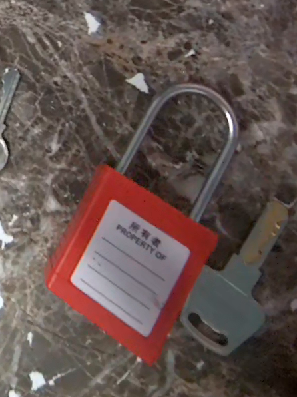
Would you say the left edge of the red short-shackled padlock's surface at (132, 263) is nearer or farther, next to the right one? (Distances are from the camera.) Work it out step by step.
Normal (right, down, forward): [0.20, 0.11, -0.97]
Result: Nearer

